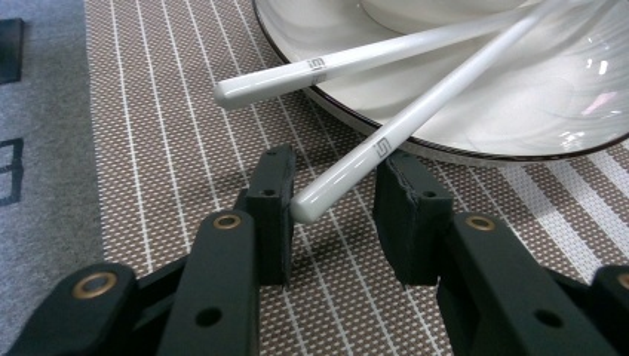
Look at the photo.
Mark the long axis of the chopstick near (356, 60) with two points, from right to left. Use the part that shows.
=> (529, 15) and (214, 97)
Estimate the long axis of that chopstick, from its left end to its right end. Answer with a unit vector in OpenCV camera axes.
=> (0.88, -0.34, 0.34)
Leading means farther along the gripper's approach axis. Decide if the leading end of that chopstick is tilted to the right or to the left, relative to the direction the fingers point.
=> right
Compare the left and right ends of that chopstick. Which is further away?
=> right
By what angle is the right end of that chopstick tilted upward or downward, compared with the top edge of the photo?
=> up by 15°
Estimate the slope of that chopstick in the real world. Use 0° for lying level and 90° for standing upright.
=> 2°
